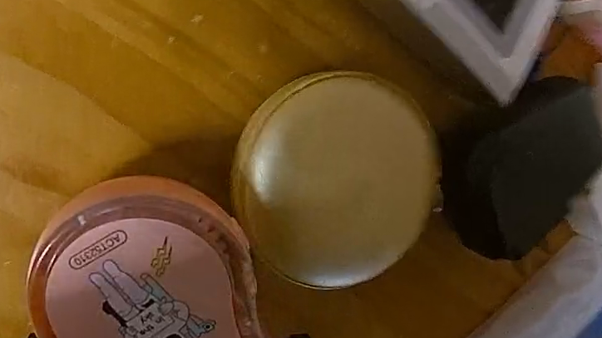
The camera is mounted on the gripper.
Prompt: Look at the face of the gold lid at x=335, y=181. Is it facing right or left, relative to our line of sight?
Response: Right.

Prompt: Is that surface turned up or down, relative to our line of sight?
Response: Down.

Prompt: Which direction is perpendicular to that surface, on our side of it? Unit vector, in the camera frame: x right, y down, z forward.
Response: [0.36, 0.19, -0.91]

